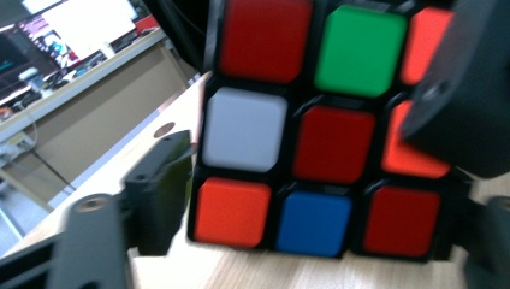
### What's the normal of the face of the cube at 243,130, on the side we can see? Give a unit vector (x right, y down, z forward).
x=0.00, y=0.23, z=-0.97

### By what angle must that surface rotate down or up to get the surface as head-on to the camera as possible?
Turn it up by 11°.

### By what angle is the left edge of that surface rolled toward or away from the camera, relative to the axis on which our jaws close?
0°.

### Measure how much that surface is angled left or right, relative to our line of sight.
Left by 3°.

